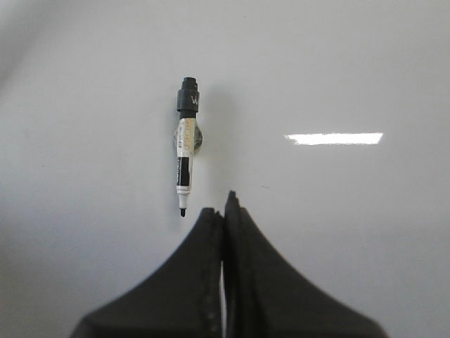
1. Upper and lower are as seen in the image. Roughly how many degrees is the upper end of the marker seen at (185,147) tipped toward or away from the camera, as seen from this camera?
4° away
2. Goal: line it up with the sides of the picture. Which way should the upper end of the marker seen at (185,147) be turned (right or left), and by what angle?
turn it 3° left
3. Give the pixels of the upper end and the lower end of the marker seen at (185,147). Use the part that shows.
(189,77) and (182,216)
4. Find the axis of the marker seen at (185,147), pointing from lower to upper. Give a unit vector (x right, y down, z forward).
[0.04, -1.00, 0.02]
